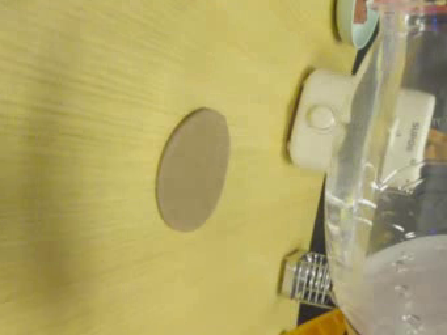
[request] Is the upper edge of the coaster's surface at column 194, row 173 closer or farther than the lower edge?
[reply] closer
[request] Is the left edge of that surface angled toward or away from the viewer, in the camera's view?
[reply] toward
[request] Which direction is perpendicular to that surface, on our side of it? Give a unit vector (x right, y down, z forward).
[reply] x=0.83, y=0.20, z=-0.52
